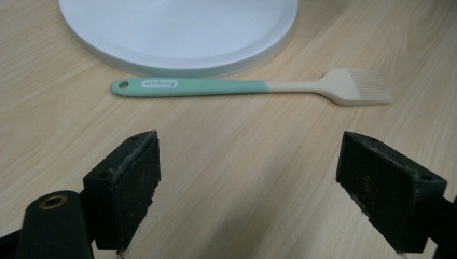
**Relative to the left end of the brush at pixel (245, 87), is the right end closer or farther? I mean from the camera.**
farther

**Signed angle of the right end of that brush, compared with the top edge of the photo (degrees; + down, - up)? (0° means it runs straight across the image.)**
0

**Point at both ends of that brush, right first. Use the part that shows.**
(392, 86) and (110, 88)

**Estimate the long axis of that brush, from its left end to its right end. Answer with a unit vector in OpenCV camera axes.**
x=0.99, y=-0.03, z=0.11

